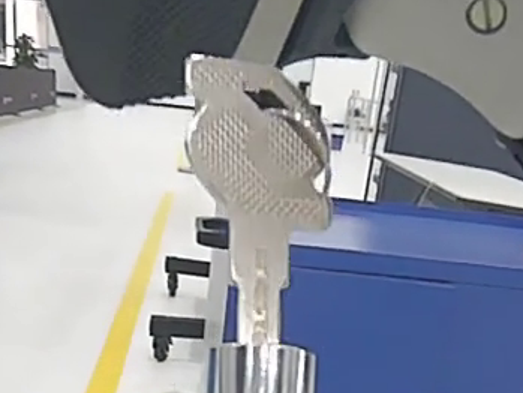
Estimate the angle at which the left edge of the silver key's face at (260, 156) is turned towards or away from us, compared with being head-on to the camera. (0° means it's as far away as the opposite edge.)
8° towards
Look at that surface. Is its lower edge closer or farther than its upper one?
closer
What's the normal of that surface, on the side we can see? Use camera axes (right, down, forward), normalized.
[0.14, -0.31, -0.94]
